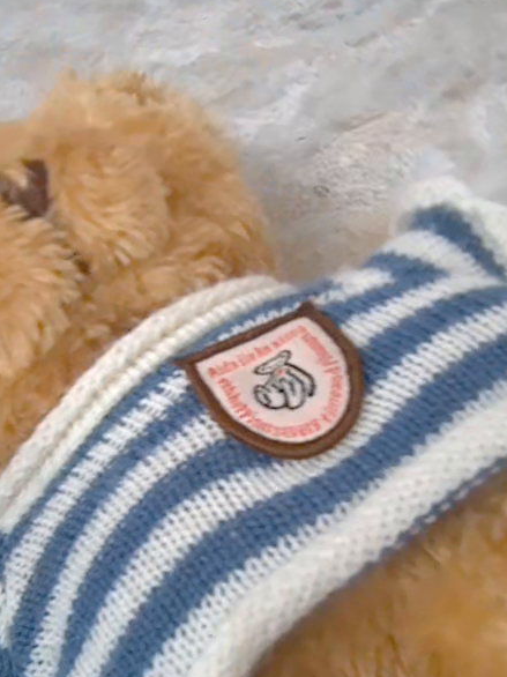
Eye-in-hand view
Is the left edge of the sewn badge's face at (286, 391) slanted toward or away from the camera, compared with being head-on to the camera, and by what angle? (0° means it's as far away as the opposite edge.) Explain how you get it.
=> Normal (right, down, forward): x=-0.15, y=-0.64, z=-0.76
Result: 8° away
